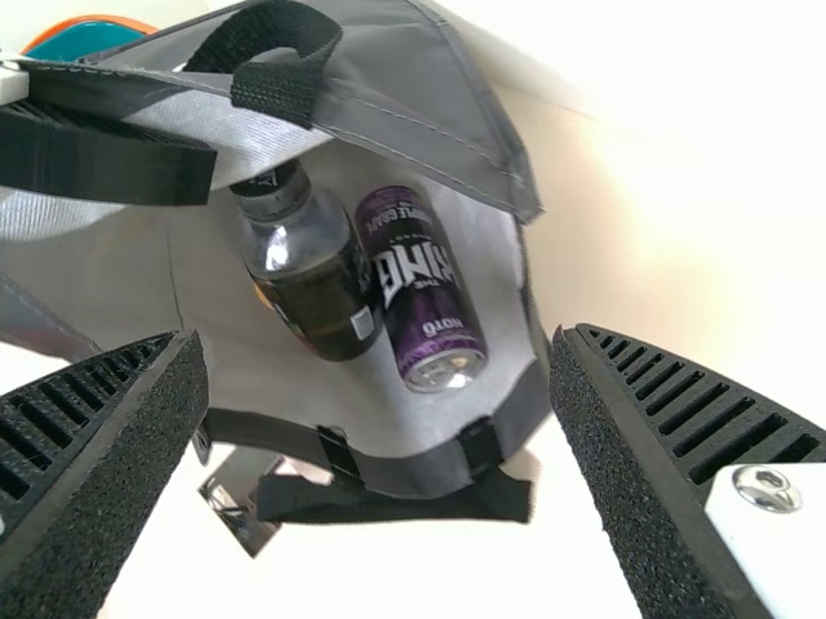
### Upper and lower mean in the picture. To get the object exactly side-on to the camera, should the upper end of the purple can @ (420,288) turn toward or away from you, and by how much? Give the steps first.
Ends: upper (390,185); lower (449,390)
Axis, lower to upper (right, down, forward): (-0.23, -0.84, 0.49)
Result: Turn it 33 deg toward me.

